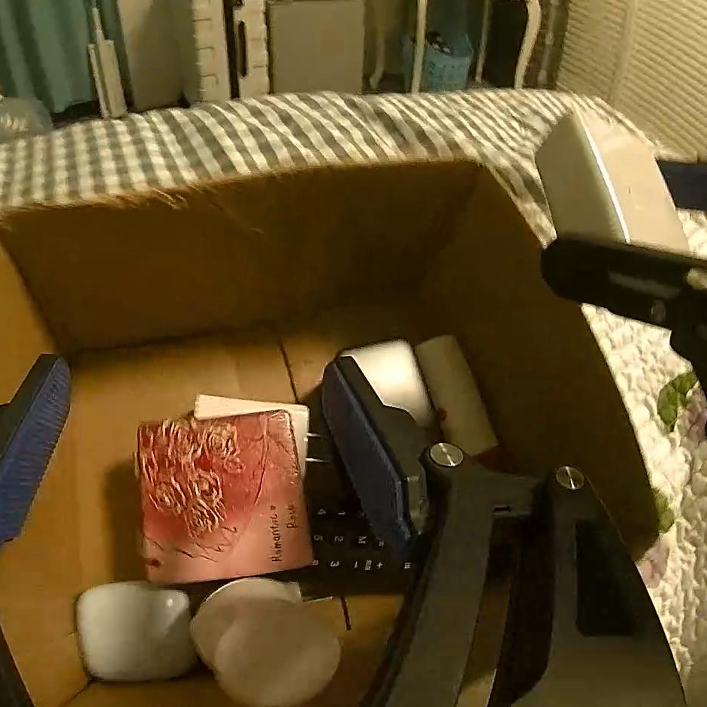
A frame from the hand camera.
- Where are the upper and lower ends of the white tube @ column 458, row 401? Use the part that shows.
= column 429, row 337 and column 485, row 466
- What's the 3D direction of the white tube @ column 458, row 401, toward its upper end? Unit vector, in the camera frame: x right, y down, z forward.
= x=-0.37, y=-0.86, z=0.35
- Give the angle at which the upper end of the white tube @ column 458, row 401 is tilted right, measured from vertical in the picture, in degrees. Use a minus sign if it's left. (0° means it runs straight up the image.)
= -24
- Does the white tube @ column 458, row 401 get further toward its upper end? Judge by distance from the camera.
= yes
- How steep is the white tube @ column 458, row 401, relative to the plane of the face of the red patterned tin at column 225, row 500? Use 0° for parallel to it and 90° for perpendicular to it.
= 8 degrees
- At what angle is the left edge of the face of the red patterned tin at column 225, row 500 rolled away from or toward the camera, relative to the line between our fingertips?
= away by 6 degrees
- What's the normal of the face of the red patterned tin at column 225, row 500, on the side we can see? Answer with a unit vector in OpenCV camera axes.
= x=0.22, y=-0.30, z=-0.93
